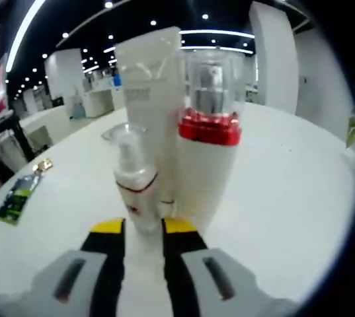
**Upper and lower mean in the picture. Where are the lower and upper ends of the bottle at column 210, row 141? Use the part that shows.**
column 186, row 230 and column 213, row 50

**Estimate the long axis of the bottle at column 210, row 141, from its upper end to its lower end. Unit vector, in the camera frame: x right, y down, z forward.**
x=-0.08, y=0.88, z=0.47

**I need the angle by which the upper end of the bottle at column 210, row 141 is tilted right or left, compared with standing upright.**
right by 3°

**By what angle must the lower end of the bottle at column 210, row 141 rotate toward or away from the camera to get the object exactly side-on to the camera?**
turn it toward the camera by 31°

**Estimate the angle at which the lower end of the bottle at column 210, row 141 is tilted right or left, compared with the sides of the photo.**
left by 8°

